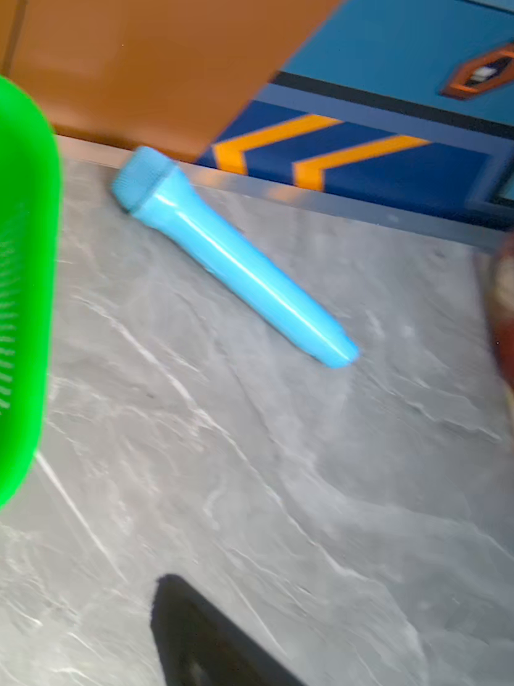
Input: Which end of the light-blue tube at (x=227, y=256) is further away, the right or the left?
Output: The right end.
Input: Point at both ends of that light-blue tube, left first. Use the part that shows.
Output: (x=123, y=166) and (x=351, y=362)
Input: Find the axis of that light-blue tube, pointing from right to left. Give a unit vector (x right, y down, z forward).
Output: (-0.63, -0.62, -0.47)
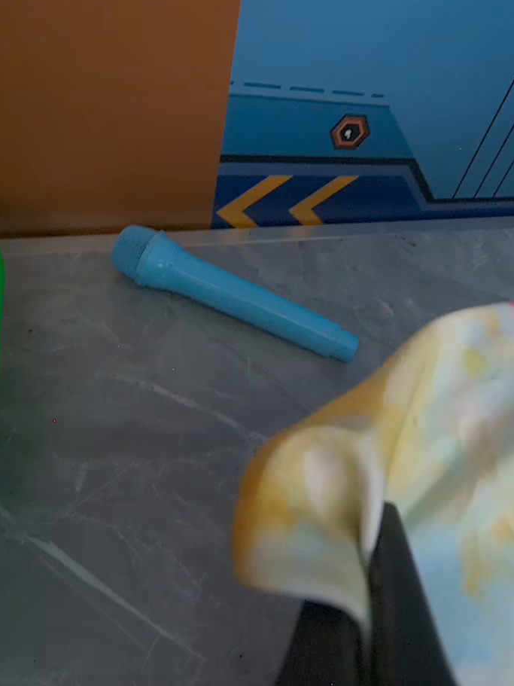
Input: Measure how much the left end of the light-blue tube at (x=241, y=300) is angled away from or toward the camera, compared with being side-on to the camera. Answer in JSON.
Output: {"direction": "away", "degrees": 3}
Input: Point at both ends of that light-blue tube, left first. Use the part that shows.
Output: (x=115, y=241) and (x=355, y=353)
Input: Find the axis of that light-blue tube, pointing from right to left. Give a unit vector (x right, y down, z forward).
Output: (-0.91, -0.41, 0.00)
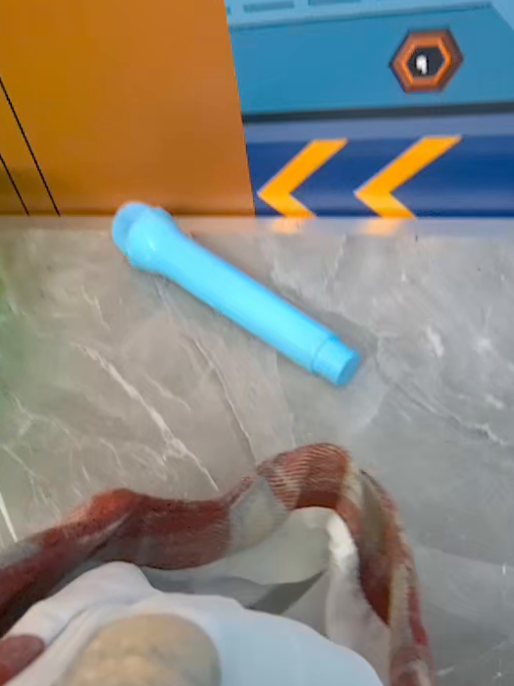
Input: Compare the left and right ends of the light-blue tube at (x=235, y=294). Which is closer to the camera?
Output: The right end.
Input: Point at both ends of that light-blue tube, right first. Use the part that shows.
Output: (x=353, y=374) and (x=116, y=214)
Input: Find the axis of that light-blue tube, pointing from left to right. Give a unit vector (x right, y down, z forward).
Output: (0.75, 0.50, -0.42)
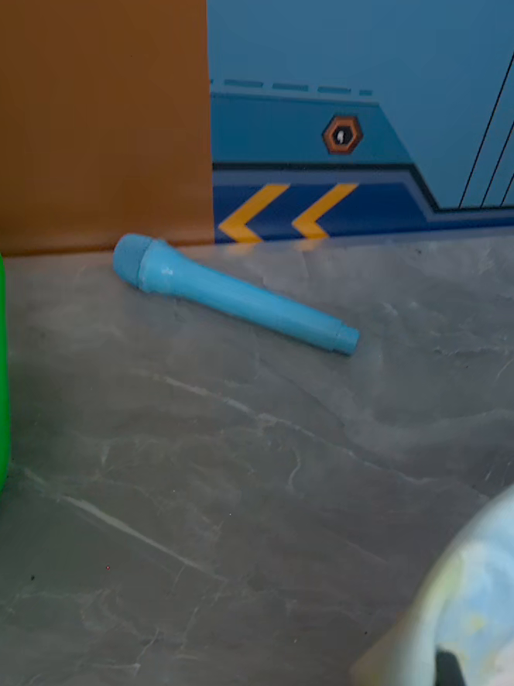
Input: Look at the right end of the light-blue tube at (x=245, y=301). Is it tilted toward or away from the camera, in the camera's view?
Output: Toward.
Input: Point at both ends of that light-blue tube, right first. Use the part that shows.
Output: (x=357, y=343) and (x=114, y=251)
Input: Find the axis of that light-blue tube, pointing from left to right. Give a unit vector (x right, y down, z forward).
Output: (0.94, 0.33, -0.13)
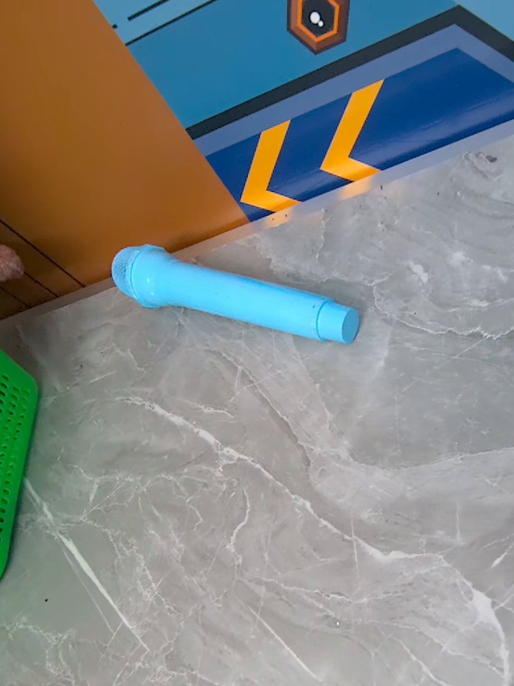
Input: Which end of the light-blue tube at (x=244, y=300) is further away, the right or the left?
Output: The left end.
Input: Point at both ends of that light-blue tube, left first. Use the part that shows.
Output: (x=112, y=270) and (x=358, y=327)
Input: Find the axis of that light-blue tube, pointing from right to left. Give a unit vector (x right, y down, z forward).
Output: (-0.77, -0.18, 0.61)
